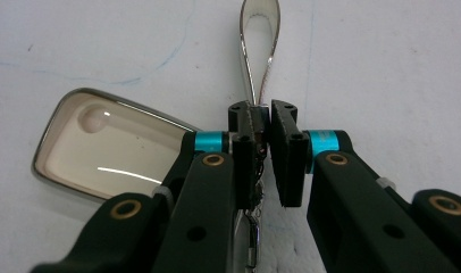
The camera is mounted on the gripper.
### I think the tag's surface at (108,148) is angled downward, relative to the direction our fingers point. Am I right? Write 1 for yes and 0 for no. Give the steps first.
Normal (right, down, forward): [0.03, -0.39, -0.92]
Fingers: [0.03, -0.31, 0.95]
Result: 0

